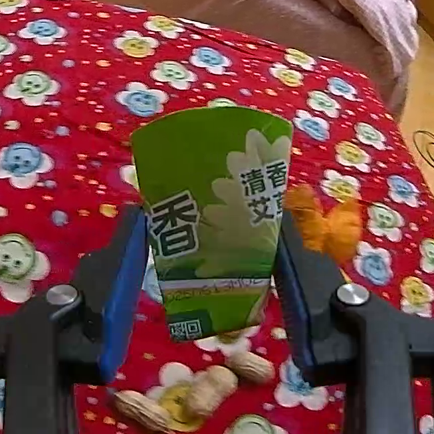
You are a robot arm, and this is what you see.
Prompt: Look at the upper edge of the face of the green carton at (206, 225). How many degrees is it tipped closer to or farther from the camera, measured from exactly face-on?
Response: 5 degrees closer to the camera.

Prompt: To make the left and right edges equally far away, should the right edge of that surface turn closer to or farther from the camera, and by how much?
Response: Turn it 14 degrees farther from the camera.

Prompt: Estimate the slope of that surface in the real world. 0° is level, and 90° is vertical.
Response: 49 degrees.

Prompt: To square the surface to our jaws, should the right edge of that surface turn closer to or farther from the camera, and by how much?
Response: Turn it 14 degrees farther from the camera.

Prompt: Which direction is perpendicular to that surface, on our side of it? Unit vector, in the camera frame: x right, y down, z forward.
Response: (-0.21, 0.06, -0.97)

